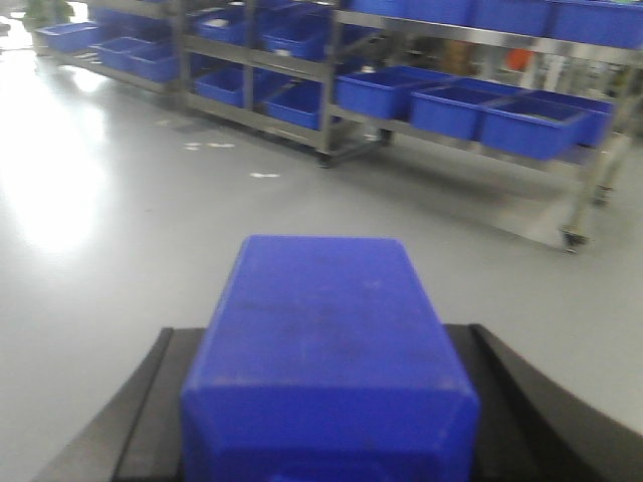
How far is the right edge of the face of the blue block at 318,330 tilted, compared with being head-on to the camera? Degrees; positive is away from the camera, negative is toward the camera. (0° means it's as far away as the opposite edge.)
4

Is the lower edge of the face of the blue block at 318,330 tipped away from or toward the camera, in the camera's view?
Toward

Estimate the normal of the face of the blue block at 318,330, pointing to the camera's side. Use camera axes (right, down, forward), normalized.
[0.04, -0.91, -0.42]

